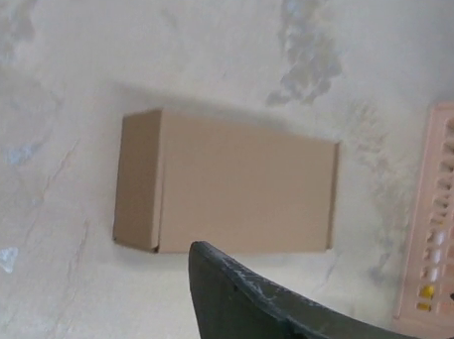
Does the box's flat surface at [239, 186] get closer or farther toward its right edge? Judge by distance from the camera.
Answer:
Farther
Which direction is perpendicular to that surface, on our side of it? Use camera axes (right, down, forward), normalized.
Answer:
(0.69, -0.01, -0.73)
